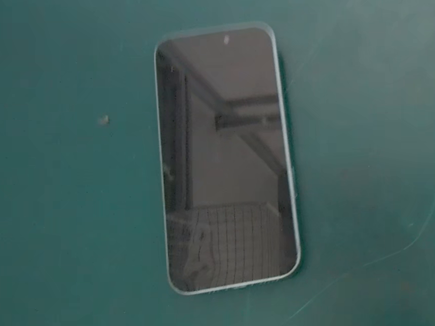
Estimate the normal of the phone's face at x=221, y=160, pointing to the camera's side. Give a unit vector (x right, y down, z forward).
(-0.45, -0.36, -0.82)
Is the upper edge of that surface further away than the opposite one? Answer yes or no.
Yes.
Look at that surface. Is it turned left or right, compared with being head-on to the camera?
Left.
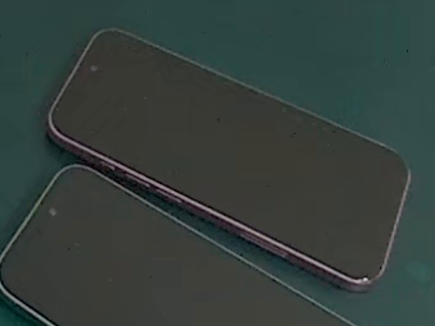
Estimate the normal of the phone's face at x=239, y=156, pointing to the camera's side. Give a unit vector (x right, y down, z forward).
(0.25, -0.55, -0.80)
